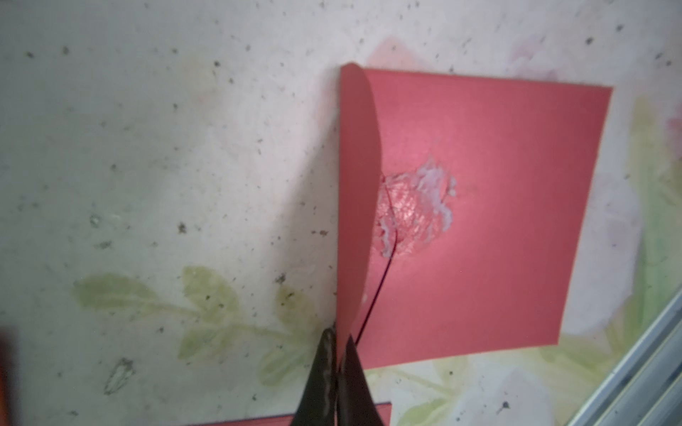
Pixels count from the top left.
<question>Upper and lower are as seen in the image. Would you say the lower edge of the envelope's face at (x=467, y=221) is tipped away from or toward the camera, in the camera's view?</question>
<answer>Away</answer>
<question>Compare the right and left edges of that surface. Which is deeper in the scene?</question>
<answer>Right</answer>
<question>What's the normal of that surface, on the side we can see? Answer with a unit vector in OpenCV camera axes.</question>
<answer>(0.18, 0.21, -0.96)</answer>
